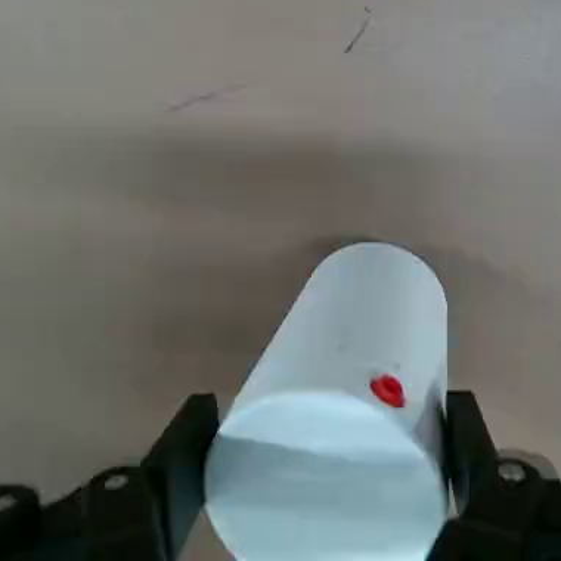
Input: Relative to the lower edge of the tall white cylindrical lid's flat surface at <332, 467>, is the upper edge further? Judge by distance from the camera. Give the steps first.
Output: Normal (right, down, forward): x=-0.26, y=0.29, z=-0.92
Result: no
